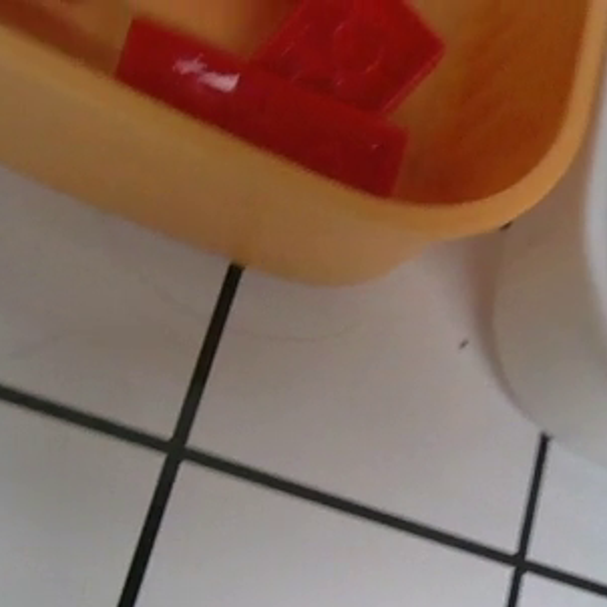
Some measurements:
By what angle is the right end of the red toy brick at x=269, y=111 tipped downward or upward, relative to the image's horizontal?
Down by 25°.
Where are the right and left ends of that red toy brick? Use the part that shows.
x=398, y=172 and x=124, y=43
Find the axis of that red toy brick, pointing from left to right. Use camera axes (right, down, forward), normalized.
x=0.92, y=0.33, z=0.23
